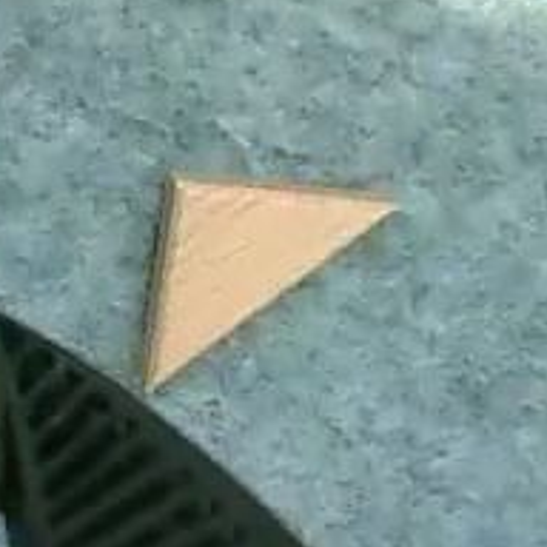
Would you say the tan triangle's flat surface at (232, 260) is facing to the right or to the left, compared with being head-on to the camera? to the right
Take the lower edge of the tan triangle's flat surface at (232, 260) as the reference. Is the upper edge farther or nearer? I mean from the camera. nearer
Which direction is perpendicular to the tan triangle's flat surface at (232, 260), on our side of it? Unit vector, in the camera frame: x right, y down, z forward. [0.26, 0.35, -0.90]
